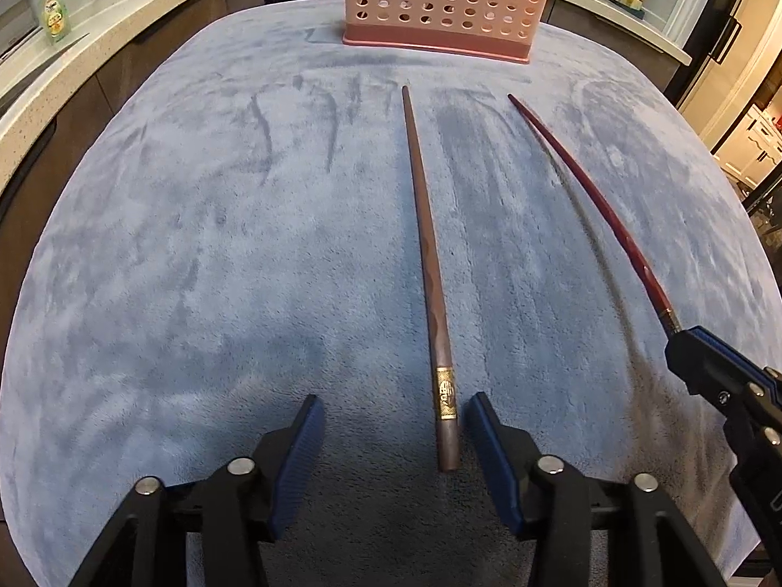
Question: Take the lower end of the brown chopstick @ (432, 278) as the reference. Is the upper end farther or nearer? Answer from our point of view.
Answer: farther

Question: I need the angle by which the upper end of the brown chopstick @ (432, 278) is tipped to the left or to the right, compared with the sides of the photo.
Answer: to the left by 7°

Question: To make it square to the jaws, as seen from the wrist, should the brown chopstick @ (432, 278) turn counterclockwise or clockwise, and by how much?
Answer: turn it clockwise by 4°

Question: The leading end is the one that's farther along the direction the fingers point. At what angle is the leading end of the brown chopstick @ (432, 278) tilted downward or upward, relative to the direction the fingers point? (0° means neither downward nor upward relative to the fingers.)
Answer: upward by 50°

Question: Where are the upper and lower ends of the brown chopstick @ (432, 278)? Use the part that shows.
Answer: (404, 87) and (451, 472)

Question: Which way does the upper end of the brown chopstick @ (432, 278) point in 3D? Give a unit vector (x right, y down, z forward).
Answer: (-0.05, -0.89, 0.46)

